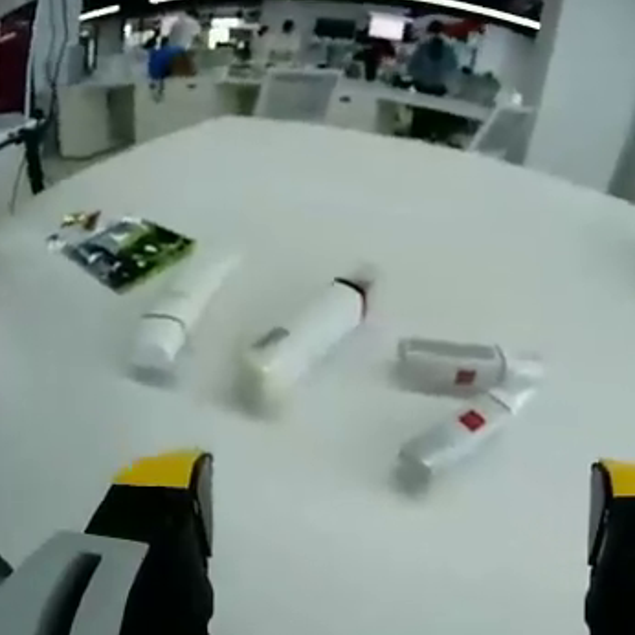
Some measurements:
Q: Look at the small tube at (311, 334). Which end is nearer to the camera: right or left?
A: Left.
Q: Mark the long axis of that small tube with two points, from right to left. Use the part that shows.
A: (378, 274) and (243, 393)
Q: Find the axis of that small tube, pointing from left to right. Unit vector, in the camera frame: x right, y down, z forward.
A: x=0.58, y=-0.49, z=0.65
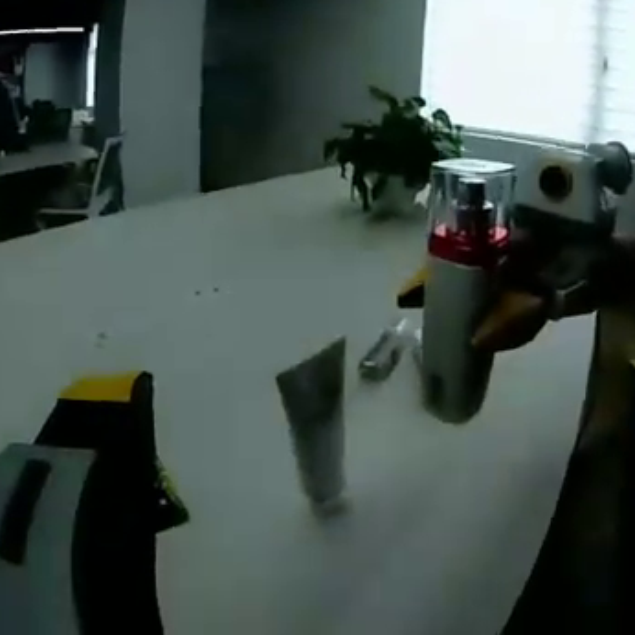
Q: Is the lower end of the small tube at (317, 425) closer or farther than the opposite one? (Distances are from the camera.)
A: Farther.
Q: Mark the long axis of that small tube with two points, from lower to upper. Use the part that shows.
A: (324, 511) and (314, 338)
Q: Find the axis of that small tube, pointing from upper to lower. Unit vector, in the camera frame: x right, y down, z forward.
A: x=0.00, y=0.87, z=0.50
